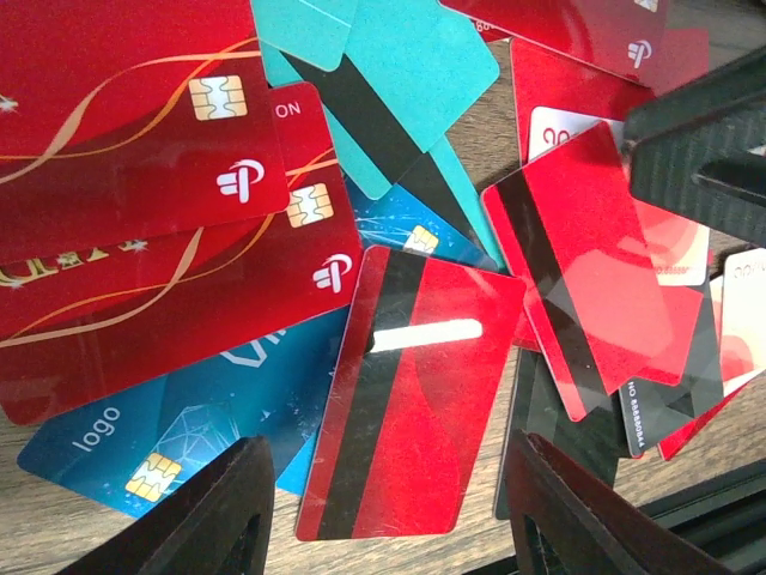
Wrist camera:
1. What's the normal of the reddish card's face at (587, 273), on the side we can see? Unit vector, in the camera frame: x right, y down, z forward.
(0.37, 0.14, -0.92)
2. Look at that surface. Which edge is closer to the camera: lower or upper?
Upper.
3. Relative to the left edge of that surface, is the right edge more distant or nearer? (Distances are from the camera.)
More distant.
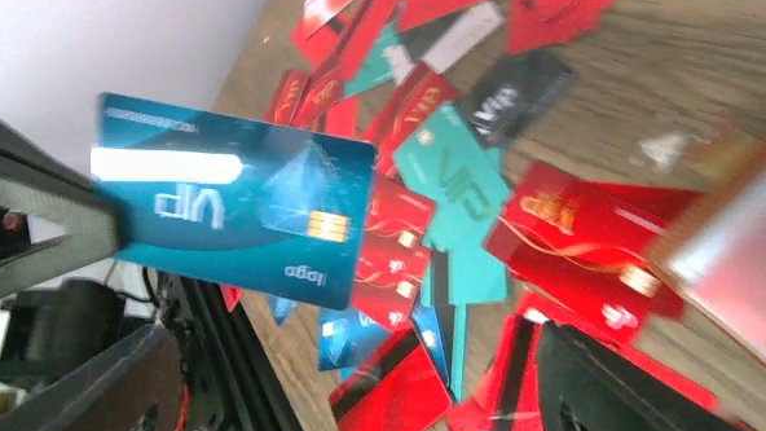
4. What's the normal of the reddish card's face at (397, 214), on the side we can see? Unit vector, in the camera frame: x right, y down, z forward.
(-0.70, -0.27, -0.66)
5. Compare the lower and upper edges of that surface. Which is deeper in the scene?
Upper.
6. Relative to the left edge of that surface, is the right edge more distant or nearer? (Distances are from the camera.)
Nearer.
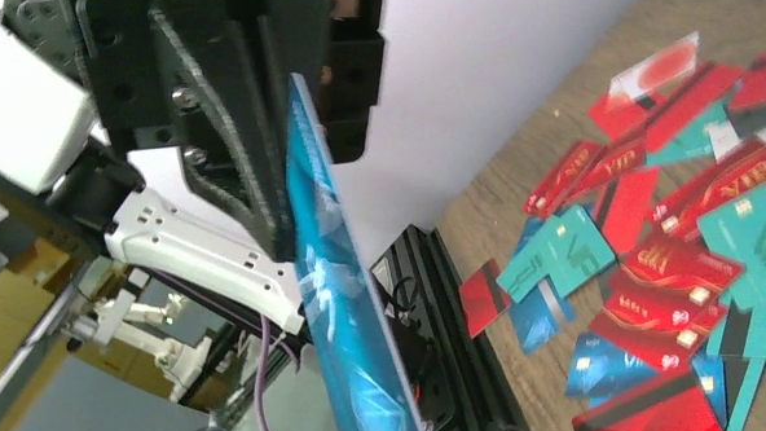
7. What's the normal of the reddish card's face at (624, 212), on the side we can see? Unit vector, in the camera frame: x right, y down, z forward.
(-0.78, -0.55, -0.29)
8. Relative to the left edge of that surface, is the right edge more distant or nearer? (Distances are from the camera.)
Nearer.
